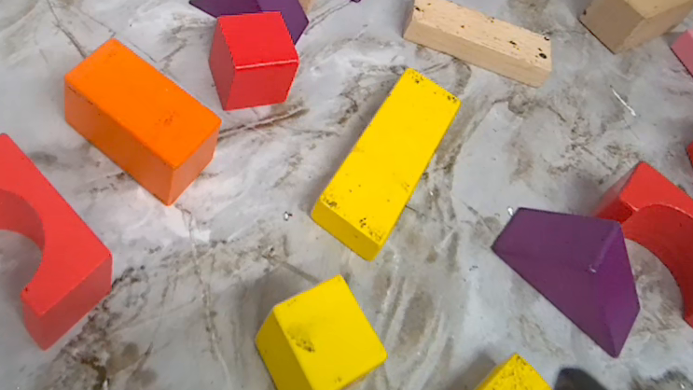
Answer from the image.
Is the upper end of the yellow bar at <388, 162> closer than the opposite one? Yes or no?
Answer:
No.
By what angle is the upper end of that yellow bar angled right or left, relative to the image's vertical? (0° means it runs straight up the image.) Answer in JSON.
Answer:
{"direction": "right", "degrees": 29}
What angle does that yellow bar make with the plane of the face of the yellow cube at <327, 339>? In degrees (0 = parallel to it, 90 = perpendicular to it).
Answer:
2°.
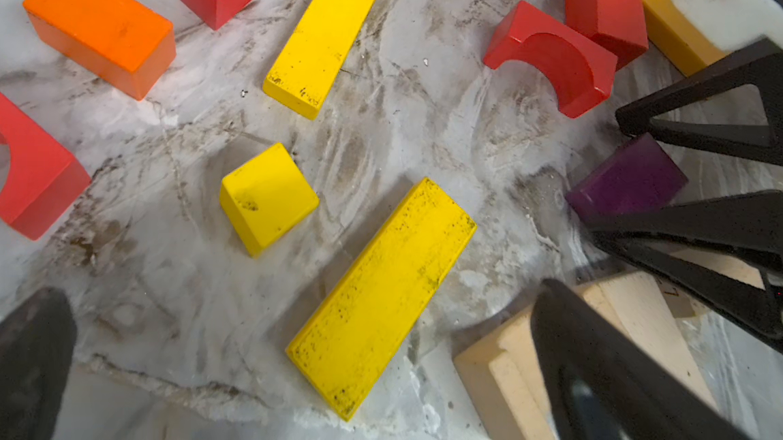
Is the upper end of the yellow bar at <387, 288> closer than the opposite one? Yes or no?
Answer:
No.
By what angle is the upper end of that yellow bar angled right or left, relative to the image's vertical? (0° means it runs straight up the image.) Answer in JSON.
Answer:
{"direction": "right", "degrees": 34}
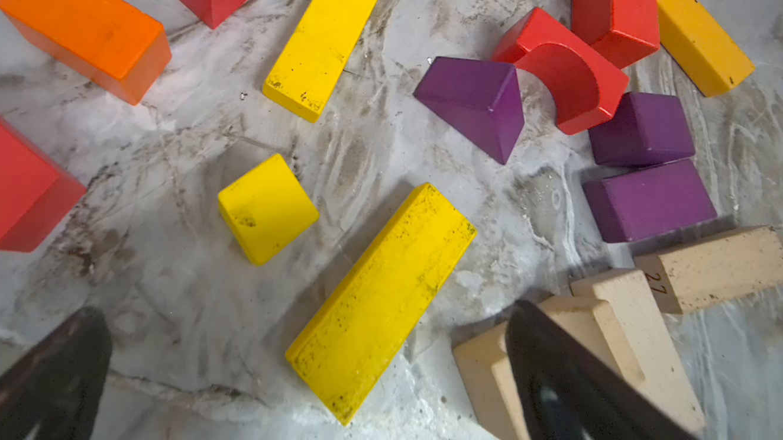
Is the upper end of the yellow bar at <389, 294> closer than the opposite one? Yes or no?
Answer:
No.
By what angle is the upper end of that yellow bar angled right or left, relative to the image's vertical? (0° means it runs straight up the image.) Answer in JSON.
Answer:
{"direction": "right", "degrees": 34}
